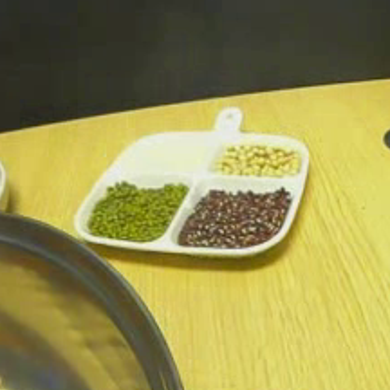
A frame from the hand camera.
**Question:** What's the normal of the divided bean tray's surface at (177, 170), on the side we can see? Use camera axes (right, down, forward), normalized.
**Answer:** x=-0.16, y=-0.79, z=-0.59

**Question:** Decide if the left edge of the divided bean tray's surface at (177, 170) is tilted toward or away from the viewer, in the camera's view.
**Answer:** away

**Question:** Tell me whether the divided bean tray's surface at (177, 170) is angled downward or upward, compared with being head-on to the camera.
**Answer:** up

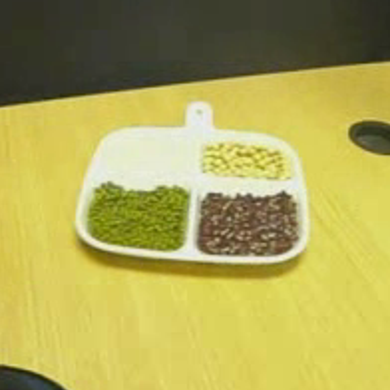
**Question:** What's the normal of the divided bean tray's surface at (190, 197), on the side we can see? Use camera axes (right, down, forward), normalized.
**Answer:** x=0.03, y=-0.77, z=-0.63

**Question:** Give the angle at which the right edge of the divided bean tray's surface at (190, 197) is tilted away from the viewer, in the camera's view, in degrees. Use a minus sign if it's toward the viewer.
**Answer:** 3

